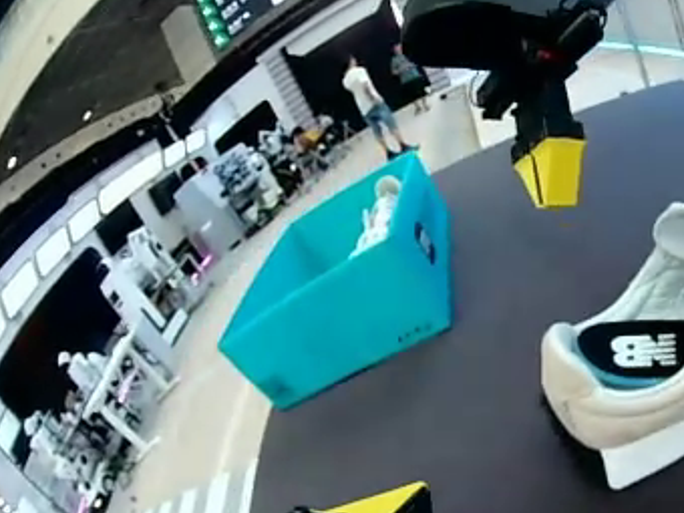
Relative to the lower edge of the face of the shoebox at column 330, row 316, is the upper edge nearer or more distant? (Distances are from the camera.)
Nearer

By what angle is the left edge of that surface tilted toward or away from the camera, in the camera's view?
12° away from the camera

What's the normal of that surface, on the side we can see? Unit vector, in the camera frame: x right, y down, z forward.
x=-0.17, y=0.50, z=-0.85

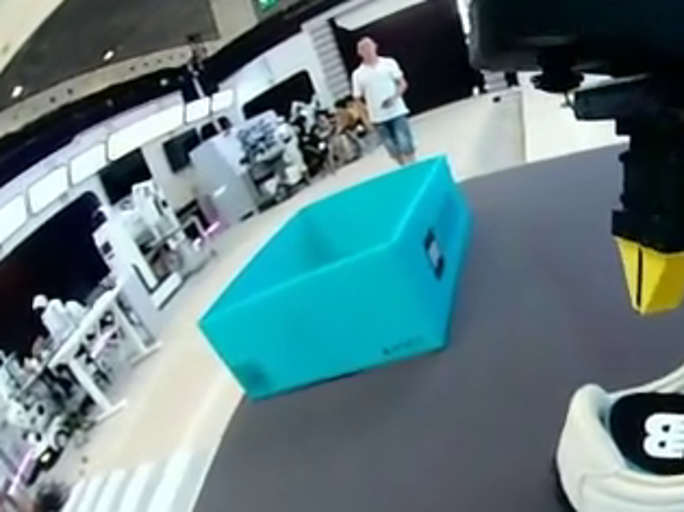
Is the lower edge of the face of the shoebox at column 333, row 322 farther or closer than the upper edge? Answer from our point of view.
Farther

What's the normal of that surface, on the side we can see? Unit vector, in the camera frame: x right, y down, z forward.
x=-0.28, y=0.46, z=-0.84

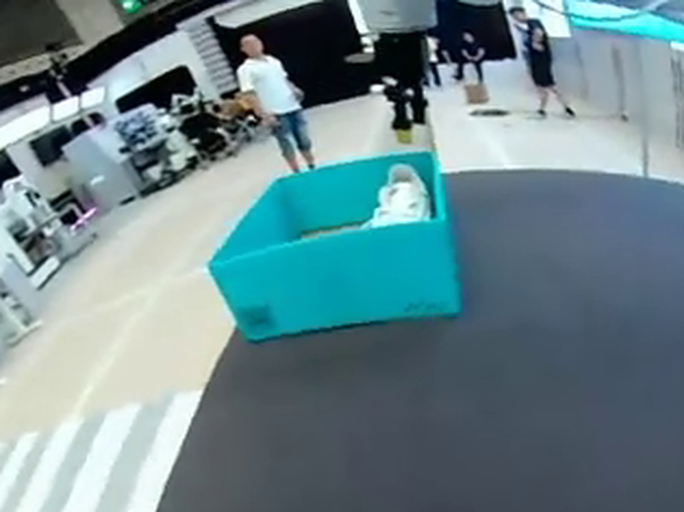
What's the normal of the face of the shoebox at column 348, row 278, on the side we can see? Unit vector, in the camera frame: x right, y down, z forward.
x=-0.11, y=0.48, z=-0.87

